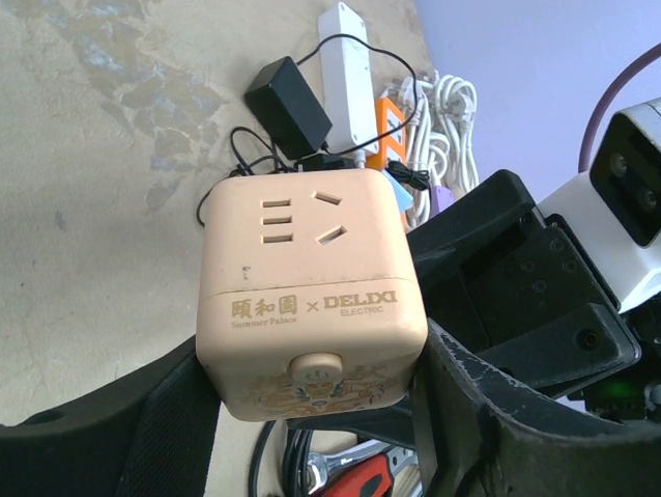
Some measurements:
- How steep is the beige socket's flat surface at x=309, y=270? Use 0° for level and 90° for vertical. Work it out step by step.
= Normal (right, down, forward): [0.02, -0.53, -0.85]
Up: [0.77, -0.18, -0.61]
Result: 51°
